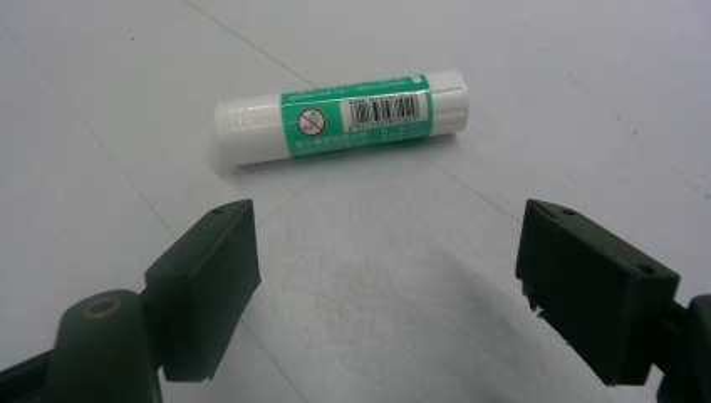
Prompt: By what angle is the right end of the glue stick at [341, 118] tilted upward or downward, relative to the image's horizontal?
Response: 9 degrees upward

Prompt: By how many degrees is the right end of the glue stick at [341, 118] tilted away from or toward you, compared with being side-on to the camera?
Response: 2 degrees away from me

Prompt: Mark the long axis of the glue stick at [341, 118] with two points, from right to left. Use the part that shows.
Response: [467, 99] and [215, 138]

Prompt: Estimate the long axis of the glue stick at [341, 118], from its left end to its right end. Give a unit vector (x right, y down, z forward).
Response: (0.99, -0.16, 0.04)

